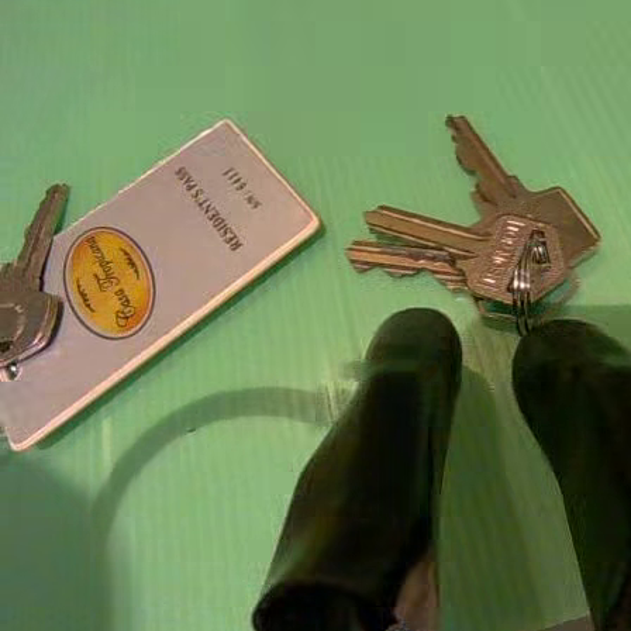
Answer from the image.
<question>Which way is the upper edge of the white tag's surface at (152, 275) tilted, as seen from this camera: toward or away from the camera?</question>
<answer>away from the camera</answer>
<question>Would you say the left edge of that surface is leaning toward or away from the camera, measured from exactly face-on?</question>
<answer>away from the camera</answer>
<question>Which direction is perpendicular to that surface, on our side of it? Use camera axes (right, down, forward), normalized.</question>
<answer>x=-0.36, y=-0.39, z=-0.85</answer>
